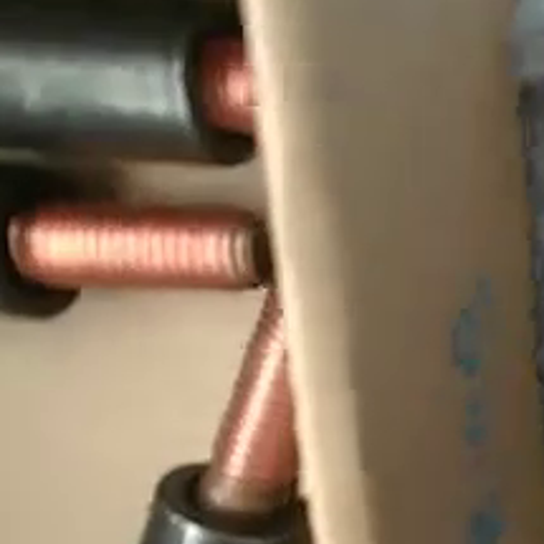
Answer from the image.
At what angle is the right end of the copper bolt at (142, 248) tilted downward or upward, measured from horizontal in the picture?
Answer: 2 deg down
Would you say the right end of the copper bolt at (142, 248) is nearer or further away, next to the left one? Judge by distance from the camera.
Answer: nearer
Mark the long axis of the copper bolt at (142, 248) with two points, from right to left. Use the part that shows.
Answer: (267, 253) and (7, 243)
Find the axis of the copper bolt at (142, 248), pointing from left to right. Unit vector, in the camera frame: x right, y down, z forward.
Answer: (0.91, 0.00, -0.40)
